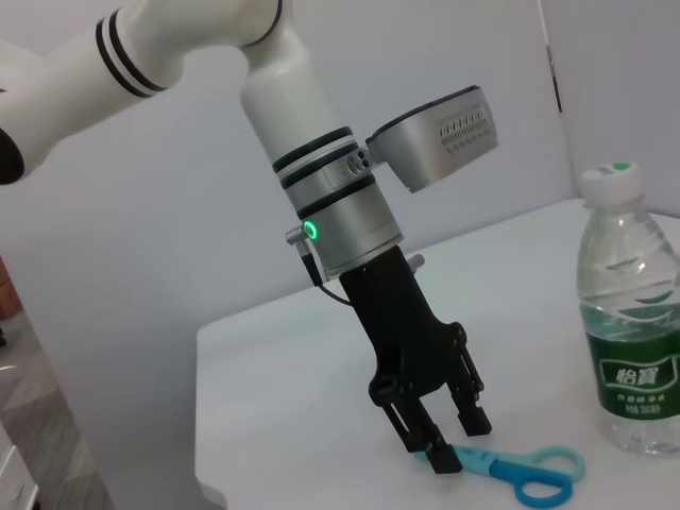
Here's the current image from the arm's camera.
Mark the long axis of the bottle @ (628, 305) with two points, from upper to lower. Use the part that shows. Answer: (618, 163) and (639, 452)
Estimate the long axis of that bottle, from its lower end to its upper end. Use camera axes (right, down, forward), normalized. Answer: x=-0.14, y=-0.98, z=-0.16
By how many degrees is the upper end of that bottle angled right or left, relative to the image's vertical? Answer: 4 degrees left
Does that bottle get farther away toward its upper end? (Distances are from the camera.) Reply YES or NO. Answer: NO
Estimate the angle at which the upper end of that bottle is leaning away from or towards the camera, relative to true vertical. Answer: 8 degrees away from the camera
